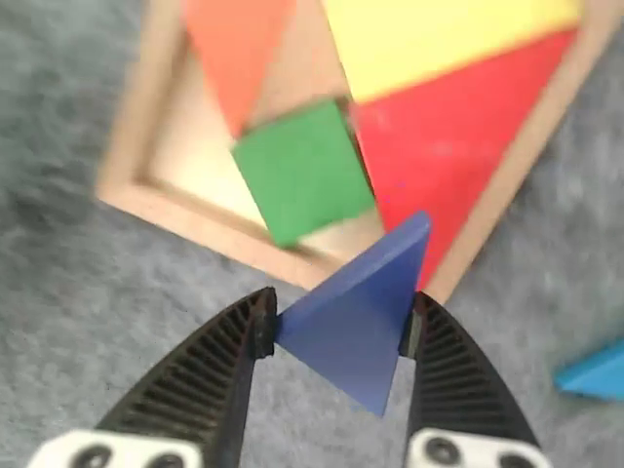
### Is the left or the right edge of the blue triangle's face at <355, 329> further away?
Right.

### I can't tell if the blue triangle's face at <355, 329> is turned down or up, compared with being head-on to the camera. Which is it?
Down.

